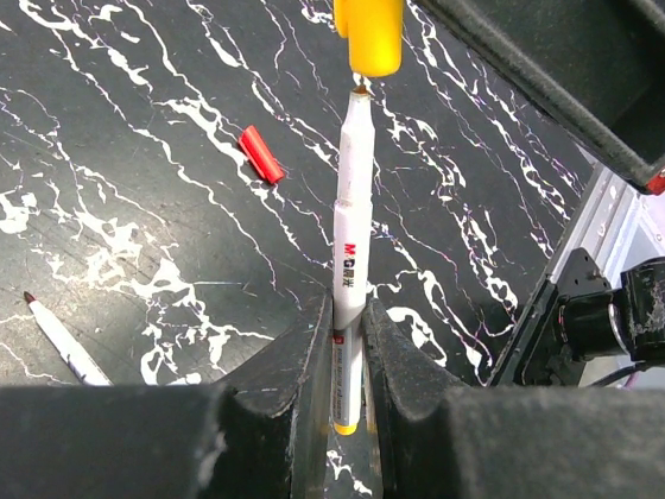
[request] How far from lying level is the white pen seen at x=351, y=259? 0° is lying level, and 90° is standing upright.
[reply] 43 degrees
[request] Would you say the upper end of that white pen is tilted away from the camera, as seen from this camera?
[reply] No
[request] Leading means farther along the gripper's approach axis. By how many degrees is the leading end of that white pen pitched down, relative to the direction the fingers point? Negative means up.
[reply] -73
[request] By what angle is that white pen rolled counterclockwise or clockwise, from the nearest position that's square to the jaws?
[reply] Clockwise by 3 degrees
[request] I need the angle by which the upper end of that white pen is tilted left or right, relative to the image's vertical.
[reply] Right by 3 degrees
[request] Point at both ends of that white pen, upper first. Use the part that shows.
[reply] x=360, y=86 and x=343, y=434
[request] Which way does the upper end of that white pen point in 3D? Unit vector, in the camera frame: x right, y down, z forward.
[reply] x=0.02, y=-0.84, z=-0.55
